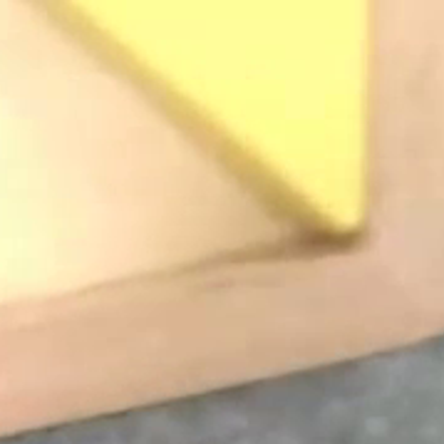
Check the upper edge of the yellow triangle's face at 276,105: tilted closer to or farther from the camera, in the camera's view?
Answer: Closer to the camera.
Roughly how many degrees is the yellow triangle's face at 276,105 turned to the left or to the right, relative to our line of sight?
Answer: 28 deg to the right.
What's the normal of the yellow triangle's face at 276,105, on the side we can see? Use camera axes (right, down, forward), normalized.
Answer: x=0.43, y=0.21, z=-0.88
